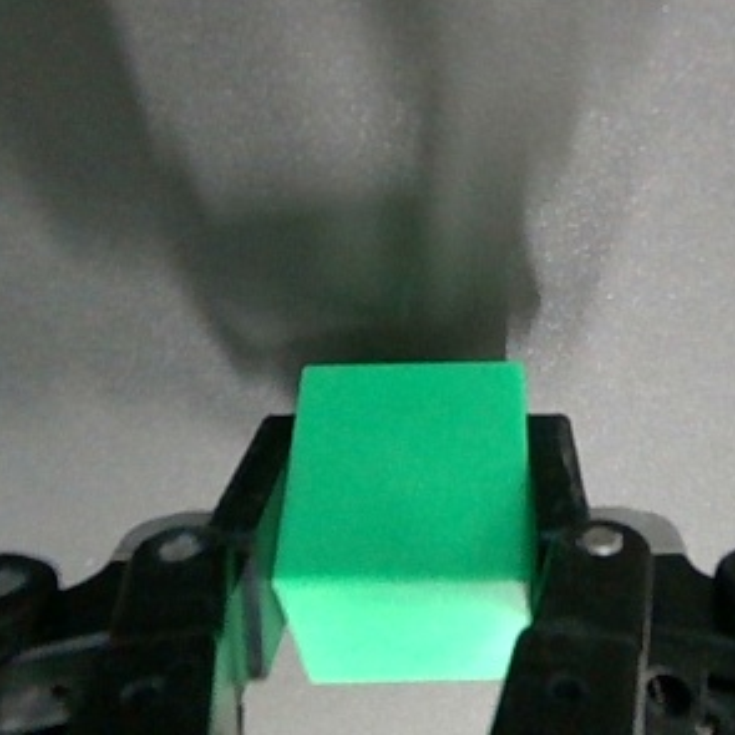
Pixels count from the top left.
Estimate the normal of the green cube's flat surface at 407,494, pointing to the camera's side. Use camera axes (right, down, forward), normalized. [-0.07, -0.57, -0.82]
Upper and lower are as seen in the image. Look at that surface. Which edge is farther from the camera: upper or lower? Upper.
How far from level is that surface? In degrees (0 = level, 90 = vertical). 88°.
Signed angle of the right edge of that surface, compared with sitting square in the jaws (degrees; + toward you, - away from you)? -2
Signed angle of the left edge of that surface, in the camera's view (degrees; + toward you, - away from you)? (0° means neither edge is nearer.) -3
